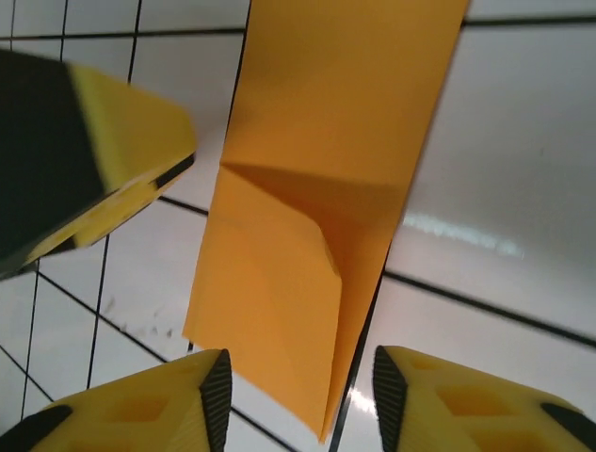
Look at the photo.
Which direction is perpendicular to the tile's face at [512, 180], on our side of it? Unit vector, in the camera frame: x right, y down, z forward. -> (-0.54, 0.01, -0.84)
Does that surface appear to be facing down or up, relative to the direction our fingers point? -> Up.
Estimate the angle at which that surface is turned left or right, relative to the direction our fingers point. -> Left by 35°.
